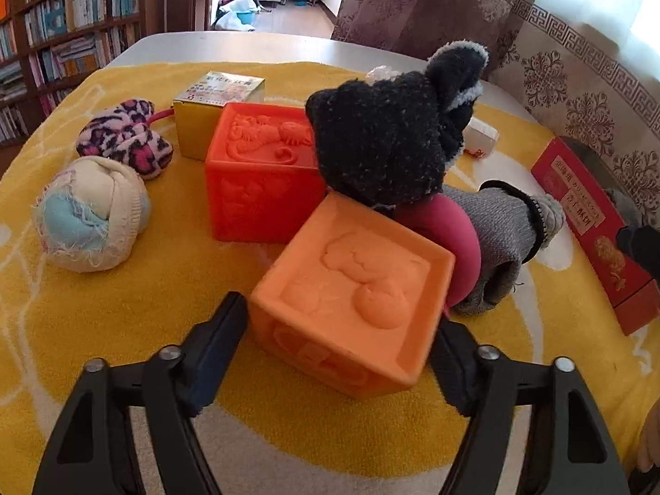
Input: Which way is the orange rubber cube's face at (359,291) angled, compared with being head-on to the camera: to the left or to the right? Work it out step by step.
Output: Normal (right, down, forward): [0.22, -0.52, -0.83]
Result: right
